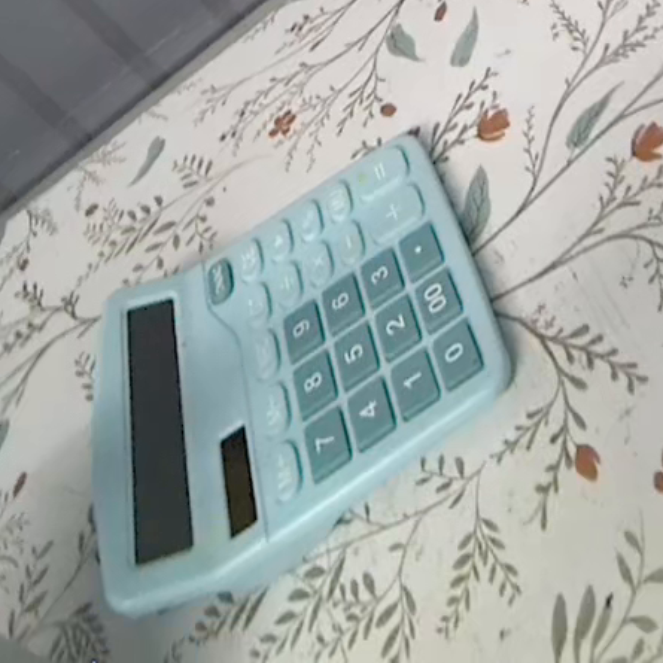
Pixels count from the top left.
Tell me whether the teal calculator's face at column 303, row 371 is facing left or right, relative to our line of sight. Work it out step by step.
Normal (right, down, forward): (-0.46, -0.50, -0.74)
Result: Left
